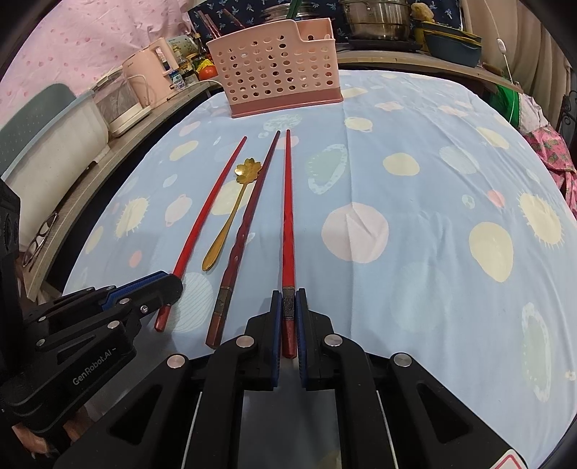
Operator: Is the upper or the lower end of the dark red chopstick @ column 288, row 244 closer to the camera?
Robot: The lower end.
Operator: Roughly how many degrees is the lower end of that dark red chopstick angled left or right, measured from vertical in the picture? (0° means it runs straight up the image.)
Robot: 0 degrees.
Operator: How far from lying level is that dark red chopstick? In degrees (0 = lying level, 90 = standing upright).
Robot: 1 degree.
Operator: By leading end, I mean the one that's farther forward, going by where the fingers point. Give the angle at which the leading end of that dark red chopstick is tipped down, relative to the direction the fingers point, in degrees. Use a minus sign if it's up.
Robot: -38
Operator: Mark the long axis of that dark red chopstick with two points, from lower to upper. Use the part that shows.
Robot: column 288, row 358 and column 288, row 129
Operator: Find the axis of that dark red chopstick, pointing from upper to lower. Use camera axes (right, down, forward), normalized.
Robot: [0.00, 0.78, -0.63]
